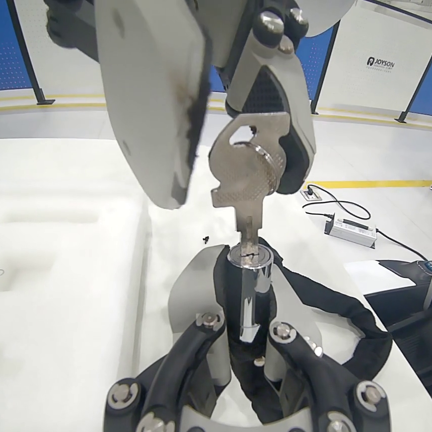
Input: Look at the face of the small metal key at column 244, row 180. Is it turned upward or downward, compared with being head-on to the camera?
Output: Down
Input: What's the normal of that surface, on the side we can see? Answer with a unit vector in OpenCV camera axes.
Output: x=-0.03, y=0.55, z=-0.83
